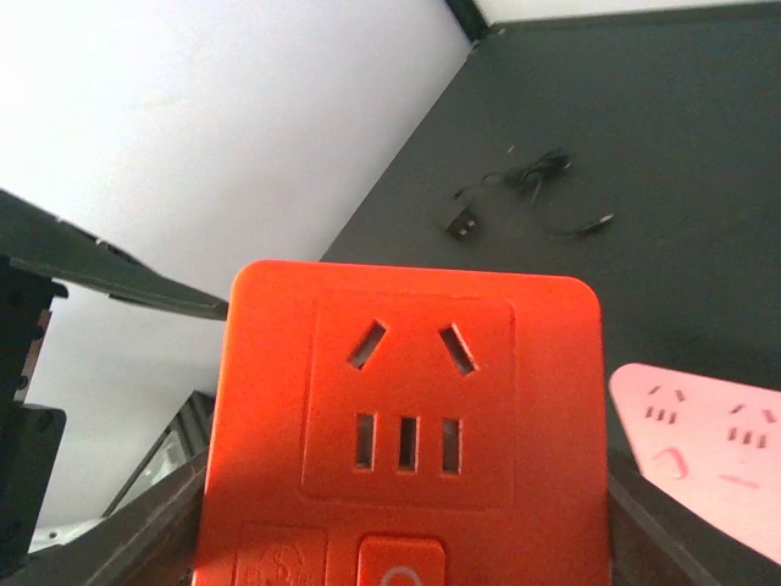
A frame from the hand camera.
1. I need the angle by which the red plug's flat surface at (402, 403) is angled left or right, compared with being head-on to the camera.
0 degrees.
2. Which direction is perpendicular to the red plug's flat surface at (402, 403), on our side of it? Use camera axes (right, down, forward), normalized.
(-0.02, -0.23, -0.97)
